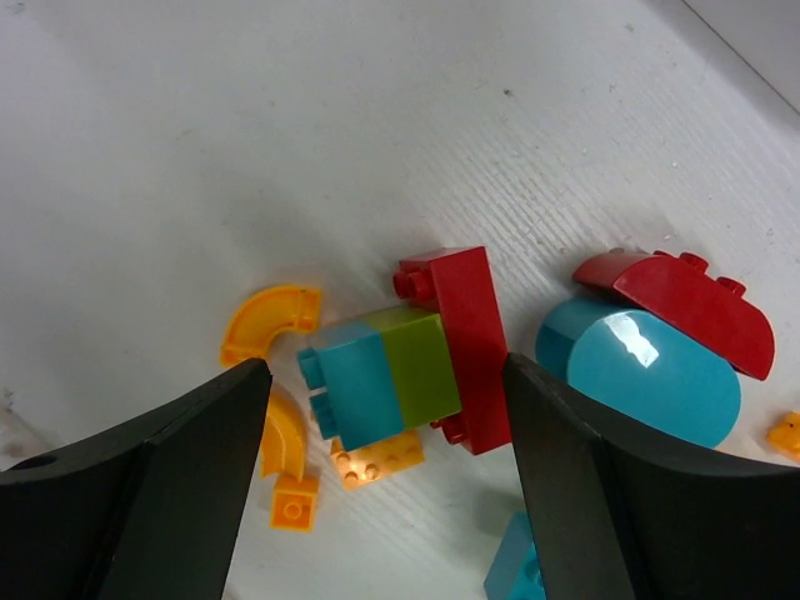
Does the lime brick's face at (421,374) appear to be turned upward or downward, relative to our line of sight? Down
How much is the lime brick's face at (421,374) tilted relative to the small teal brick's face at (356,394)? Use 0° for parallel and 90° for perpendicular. 2°
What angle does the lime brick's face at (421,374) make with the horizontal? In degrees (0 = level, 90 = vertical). 2°
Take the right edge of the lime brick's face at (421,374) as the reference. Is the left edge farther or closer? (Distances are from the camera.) Closer
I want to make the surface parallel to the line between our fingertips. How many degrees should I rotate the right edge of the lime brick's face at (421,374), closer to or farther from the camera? Turn it closer to the camera by 6°
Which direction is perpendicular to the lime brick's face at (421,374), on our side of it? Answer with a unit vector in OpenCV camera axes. [0.10, 0.14, -0.98]
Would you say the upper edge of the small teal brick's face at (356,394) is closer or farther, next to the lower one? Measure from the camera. Closer
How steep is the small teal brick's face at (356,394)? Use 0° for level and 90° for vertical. 1°
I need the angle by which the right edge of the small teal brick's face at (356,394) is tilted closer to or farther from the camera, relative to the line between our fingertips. Farther by 5°
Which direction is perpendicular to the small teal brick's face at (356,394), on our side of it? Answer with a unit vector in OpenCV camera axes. [0.07, 0.13, -0.99]
